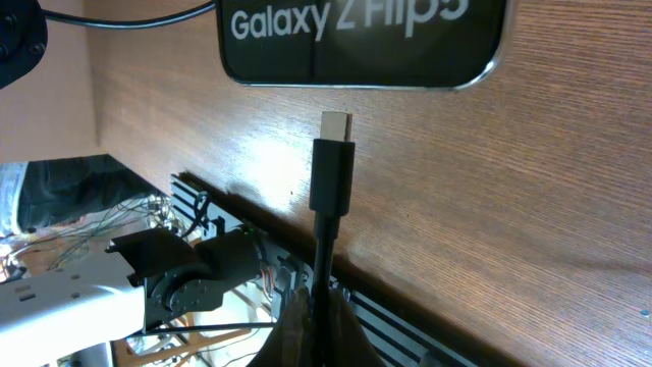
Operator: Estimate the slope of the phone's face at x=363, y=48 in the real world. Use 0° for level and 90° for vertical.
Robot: 5 degrees
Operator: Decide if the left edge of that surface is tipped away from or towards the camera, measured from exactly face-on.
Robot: Away from the camera
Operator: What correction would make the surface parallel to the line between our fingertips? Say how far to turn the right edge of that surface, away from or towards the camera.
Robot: Turn it 34 degrees away from the camera
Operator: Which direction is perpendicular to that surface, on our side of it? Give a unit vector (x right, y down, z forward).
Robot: [-0.57, 0.25, -0.79]
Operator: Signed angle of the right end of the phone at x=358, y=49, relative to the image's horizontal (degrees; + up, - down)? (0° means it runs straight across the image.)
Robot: 1
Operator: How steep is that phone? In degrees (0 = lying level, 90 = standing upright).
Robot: 4 degrees
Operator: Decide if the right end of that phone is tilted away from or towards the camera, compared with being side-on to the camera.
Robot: Towards the camera
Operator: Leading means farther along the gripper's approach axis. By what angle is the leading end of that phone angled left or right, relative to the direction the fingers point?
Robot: 55 degrees left
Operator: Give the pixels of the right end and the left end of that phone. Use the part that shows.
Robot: x=506, y=47 and x=220, y=51
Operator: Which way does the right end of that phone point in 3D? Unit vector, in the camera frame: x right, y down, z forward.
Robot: [0.82, 0.20, -0.53]
